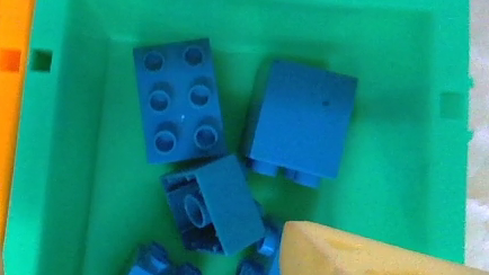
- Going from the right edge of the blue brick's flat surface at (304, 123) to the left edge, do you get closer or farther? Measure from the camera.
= closer
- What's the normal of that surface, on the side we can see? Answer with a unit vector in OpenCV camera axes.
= x=0.14, y=0.02, z=-0.99
